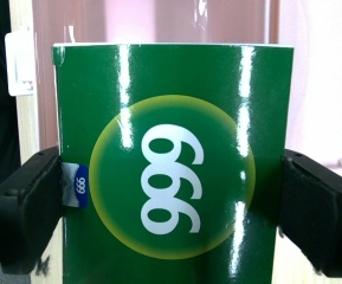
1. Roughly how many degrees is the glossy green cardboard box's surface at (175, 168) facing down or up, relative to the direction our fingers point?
Up by 9 degrees.
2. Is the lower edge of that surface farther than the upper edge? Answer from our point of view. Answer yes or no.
Yes.
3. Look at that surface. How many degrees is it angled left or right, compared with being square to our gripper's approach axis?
Left by 2 degrees.
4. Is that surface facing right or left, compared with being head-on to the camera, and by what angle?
Right by 6 degrees.
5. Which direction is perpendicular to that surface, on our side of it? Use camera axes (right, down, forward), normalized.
x=0.08, y=0.16, z=-0.98
